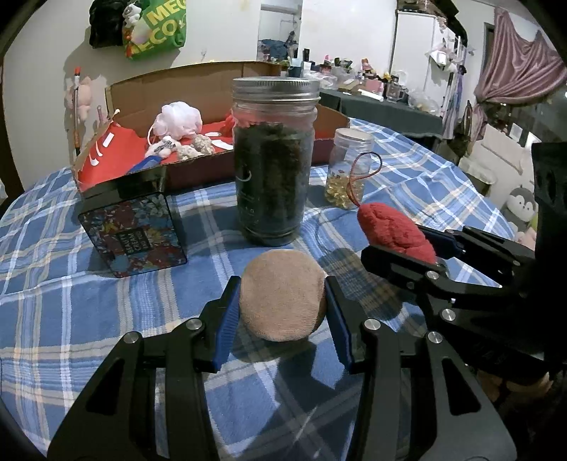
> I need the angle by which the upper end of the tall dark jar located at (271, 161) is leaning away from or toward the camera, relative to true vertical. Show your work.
Ends: upper (275, 77); lower (269, 245)
Axis, lower to upper (right, down, forward): x=0.06, y=-0.74, z=-0.67
Up: x=0.08, y=-0.72, z=-0.69
Result: Away by 2°.
